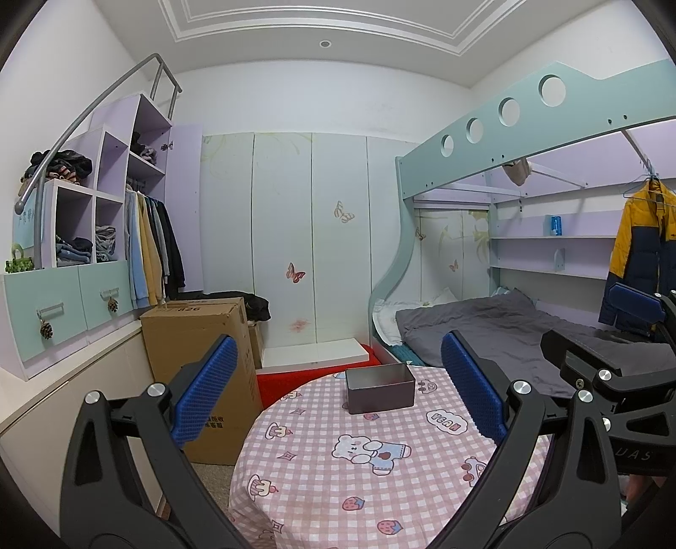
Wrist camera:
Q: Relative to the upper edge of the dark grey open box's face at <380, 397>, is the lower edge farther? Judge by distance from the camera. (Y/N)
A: Y
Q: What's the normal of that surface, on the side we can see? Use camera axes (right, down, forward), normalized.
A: (0.05, 0.11, -0.99)
